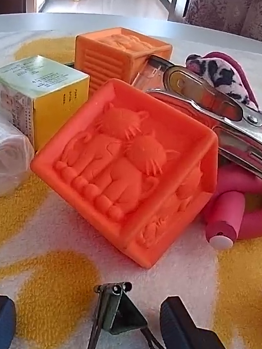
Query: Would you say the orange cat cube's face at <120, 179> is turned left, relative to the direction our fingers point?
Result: Yes
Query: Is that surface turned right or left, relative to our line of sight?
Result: Left
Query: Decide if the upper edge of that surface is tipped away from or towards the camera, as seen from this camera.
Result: Away
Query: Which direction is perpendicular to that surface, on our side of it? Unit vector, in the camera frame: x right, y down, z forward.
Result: [-0.21, -0.43, -0.88]
